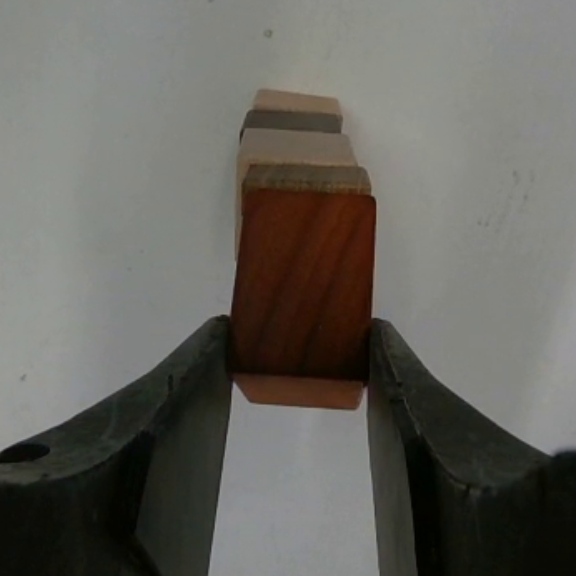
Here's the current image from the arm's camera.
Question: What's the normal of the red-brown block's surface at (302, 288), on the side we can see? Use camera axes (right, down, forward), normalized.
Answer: (-0.06, -0.14, -0.99)

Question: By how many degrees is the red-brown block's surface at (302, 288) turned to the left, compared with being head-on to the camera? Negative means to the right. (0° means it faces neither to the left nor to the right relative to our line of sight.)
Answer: 2

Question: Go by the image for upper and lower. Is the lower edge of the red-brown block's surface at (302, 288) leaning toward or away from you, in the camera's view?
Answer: Toward.

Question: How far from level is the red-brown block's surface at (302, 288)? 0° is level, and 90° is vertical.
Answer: 36 degrees.

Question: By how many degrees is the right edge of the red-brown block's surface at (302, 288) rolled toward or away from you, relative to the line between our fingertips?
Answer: 0 degrees.

